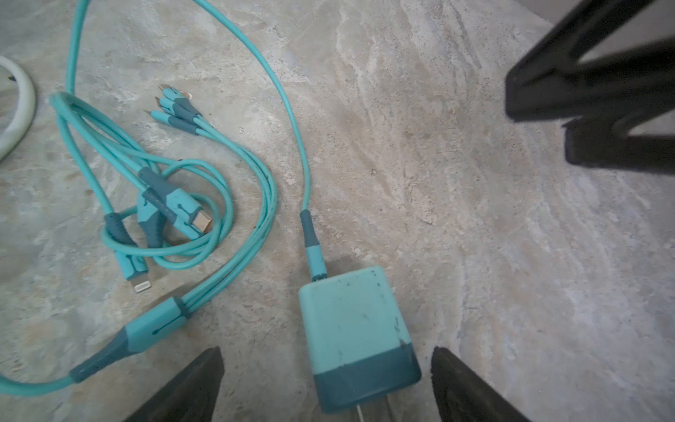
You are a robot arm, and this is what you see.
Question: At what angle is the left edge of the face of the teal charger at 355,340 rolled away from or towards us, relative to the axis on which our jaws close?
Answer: towards us by 2 degrees

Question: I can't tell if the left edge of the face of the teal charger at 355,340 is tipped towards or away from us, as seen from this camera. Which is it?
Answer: towards us

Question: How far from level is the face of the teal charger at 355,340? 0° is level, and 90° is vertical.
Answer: 0 degrees

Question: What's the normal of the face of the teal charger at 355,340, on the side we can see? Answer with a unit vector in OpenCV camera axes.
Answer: x=0.08, y=-0.46, z=-0.88

